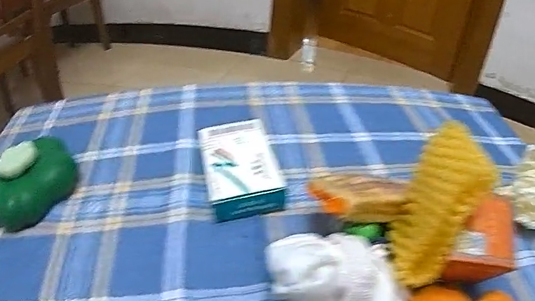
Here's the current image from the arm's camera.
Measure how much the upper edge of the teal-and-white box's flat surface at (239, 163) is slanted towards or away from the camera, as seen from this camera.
53 degrees away.

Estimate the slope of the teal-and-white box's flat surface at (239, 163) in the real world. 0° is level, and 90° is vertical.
2 degrees.

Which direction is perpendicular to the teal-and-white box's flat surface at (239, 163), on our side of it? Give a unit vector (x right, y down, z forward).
[-0.03, -0.81, -0.58]

